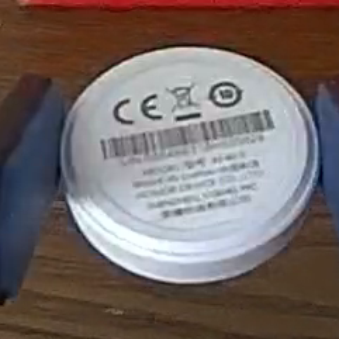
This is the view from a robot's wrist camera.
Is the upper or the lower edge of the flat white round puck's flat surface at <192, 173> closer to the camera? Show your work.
Normal (right, down, forward): [-0.03, -0.54, -0.84]
Result: the lower edge

